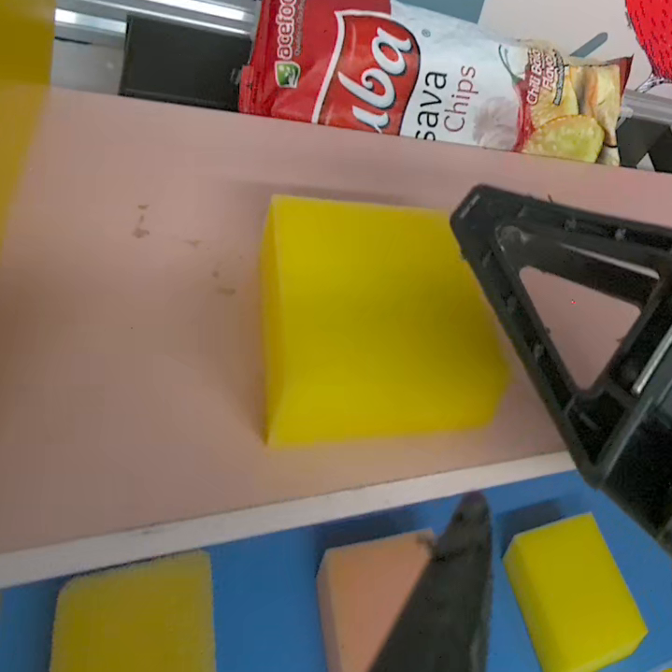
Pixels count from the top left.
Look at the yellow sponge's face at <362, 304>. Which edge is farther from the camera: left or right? the right edge
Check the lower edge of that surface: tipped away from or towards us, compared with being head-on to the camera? towards
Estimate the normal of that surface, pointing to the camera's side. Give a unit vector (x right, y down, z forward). x=0.20, y=-0.68, z=-0.70
